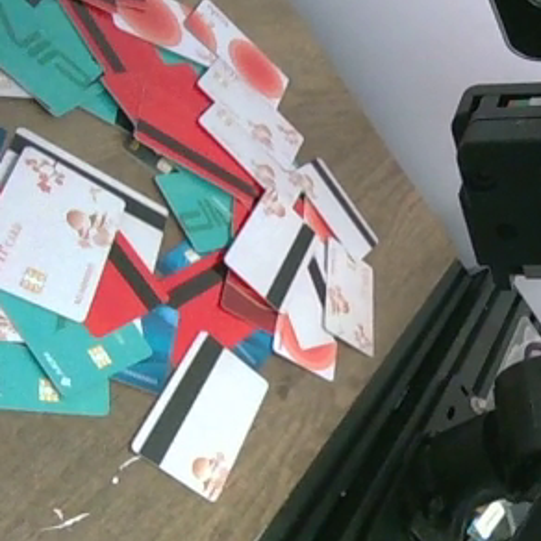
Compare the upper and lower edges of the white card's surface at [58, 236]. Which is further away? upper
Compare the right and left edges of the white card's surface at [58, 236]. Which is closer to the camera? left
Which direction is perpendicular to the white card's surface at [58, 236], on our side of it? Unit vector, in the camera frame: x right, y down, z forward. [0.66, -0.42, -0.62]
